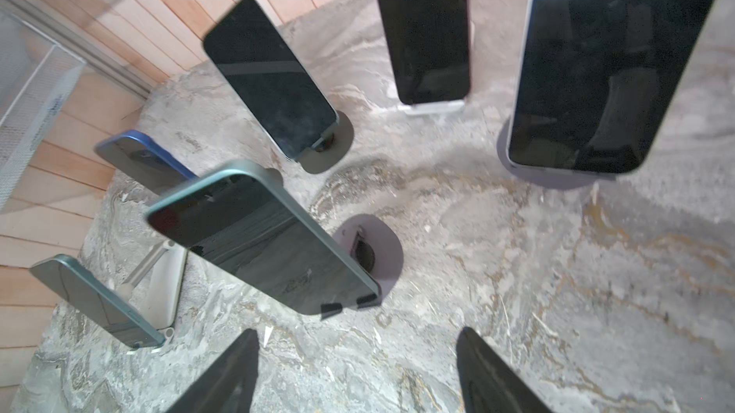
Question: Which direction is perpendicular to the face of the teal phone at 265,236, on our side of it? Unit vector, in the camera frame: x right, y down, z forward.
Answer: (0.11, 0.75, -0.66)

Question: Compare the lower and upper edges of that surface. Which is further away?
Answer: lower

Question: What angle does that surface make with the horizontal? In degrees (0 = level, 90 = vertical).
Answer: 74°

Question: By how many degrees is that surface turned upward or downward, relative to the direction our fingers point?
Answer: down by 19°

